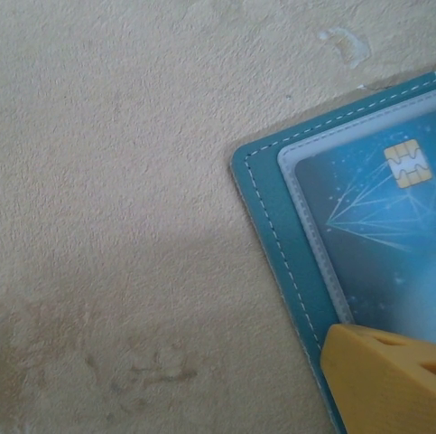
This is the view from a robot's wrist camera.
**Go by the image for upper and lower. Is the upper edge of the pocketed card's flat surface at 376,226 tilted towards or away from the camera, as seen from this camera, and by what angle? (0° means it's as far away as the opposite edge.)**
2 degrees away

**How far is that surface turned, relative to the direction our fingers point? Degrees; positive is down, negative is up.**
-29

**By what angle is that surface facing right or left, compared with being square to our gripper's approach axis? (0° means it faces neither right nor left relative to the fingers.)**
5 degrees left

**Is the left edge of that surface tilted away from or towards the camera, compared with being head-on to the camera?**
towards

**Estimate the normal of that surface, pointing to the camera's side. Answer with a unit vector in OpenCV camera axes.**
(0.12, -0.05, -0.99)

